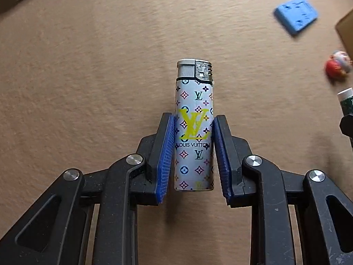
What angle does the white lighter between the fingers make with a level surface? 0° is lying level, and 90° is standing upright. 1 degree
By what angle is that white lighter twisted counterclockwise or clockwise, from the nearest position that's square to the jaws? CW by 2 degrees
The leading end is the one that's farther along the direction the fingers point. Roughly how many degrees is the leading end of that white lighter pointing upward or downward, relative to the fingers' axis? Up by 47 degrees
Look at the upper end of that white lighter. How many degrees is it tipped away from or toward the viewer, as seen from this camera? Away by 12 degrees
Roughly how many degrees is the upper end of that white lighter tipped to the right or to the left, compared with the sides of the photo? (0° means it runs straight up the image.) Right by 2 degrees
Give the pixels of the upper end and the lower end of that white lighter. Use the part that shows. (195, 59) and (191, 191)
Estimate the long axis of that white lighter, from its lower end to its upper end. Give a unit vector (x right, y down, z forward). x=0.05, y=-0.99, z=0.16
